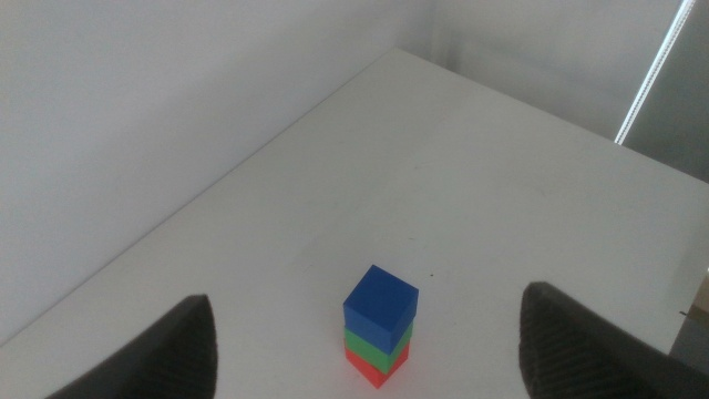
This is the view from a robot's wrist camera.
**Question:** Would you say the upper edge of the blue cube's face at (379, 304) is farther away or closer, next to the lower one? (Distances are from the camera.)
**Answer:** Farther away

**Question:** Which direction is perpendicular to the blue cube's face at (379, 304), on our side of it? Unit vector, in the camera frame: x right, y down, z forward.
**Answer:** (-0.09, -0.64, -0.77)

